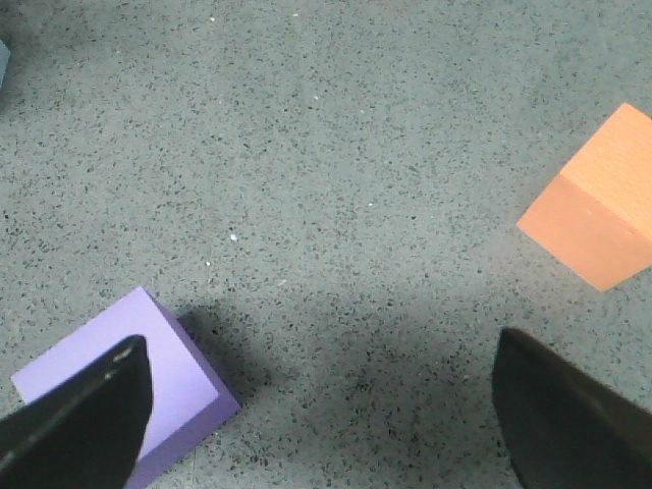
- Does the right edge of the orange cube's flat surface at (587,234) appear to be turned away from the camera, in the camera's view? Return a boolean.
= false
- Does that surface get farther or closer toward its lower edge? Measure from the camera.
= farther
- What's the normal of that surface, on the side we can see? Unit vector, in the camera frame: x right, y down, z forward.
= [-0.71, 0.65, -0.27]
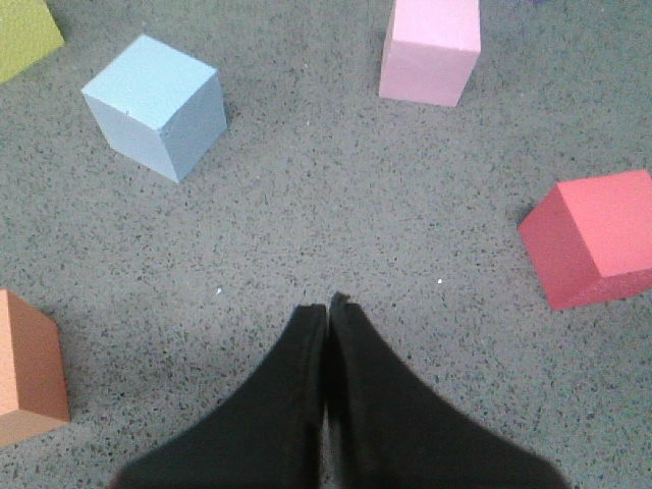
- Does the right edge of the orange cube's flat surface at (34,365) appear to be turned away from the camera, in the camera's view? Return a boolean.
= true
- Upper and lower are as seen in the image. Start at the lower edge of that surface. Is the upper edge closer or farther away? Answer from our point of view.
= farther away
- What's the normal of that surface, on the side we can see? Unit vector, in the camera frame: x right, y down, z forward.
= [0.93, -0.31, 0.20]
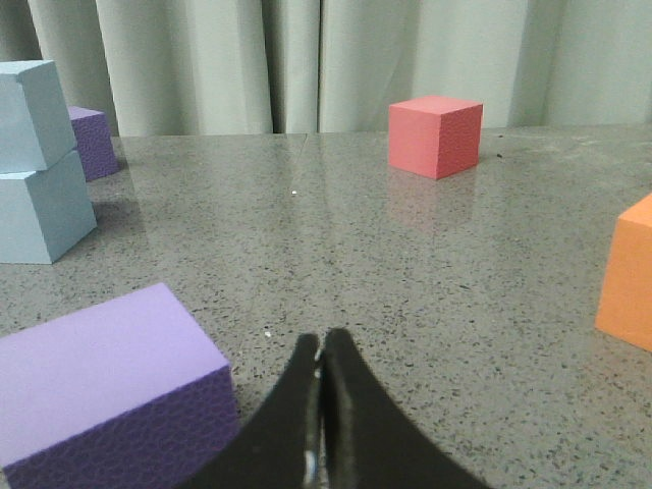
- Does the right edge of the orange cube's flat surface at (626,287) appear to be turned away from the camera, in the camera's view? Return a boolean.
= false
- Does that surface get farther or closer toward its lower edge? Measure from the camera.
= farther
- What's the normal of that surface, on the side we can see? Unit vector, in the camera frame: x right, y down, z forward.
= [-0.76, 0.32, -0.56]
